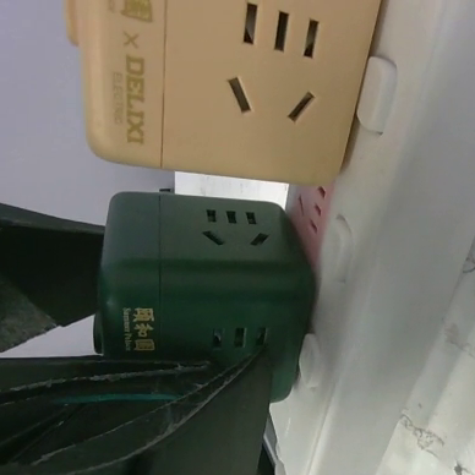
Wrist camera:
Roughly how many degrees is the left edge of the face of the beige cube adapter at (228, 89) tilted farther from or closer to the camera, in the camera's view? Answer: 0°
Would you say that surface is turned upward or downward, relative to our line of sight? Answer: down
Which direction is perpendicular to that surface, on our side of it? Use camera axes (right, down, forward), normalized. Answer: (0.02, 0.48, -0.88)
